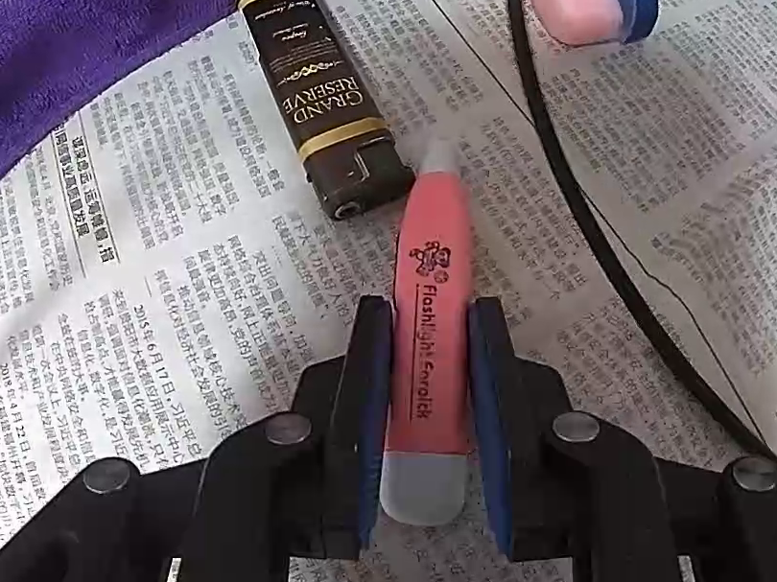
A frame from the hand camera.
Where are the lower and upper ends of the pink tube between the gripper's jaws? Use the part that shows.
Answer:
(423, 525) and (438, 141)
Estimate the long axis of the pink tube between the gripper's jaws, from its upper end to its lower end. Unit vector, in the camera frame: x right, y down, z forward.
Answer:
(-0.07, 0.94, -0.34)
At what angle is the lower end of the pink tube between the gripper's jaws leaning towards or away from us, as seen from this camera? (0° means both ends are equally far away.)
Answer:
18 deg towards
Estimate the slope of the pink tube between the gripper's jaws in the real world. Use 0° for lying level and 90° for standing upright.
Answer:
1 deg
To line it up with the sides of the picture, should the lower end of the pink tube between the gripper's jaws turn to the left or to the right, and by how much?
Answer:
turn it 2 deg right
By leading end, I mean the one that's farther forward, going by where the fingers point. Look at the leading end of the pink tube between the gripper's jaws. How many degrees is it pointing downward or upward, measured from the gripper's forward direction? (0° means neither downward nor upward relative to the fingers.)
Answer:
42 deg up
